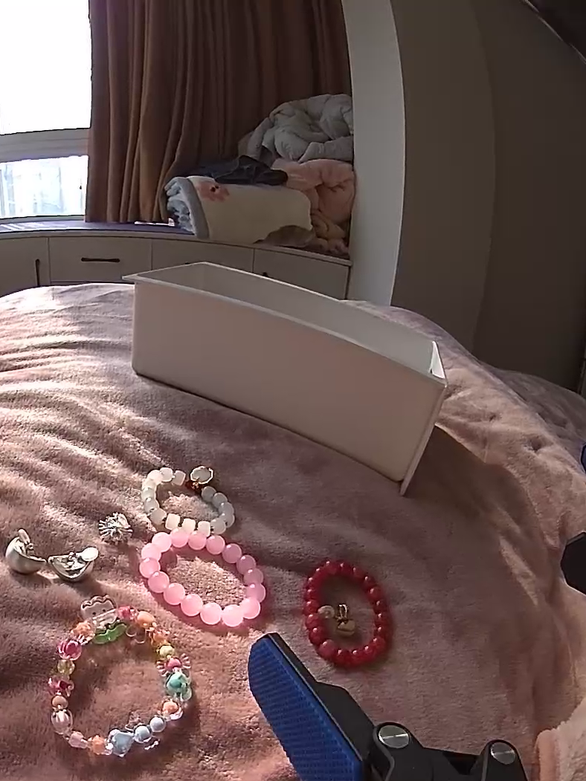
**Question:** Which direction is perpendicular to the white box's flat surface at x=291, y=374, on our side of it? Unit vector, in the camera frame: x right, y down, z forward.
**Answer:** [-0.30, 0.39, -0.87]

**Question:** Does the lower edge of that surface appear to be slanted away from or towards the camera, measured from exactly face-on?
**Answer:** Away from the camera

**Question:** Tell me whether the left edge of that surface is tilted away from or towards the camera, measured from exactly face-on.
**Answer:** Away from the camera

